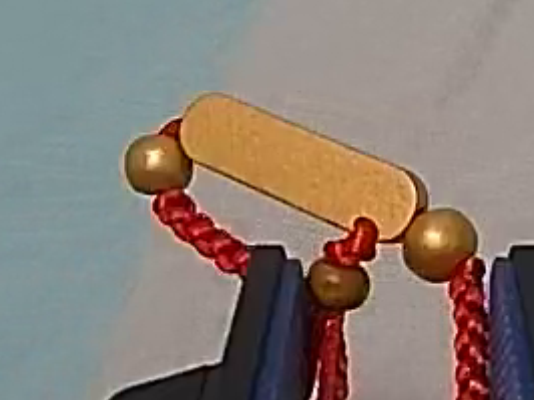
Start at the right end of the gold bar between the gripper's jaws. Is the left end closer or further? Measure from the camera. Further
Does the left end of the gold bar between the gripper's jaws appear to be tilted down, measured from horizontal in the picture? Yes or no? No
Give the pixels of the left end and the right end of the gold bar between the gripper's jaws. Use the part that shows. (183, 118) and (422, 215)
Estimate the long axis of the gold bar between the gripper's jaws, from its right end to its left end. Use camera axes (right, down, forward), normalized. (-0.80, -0.34, 0.49)
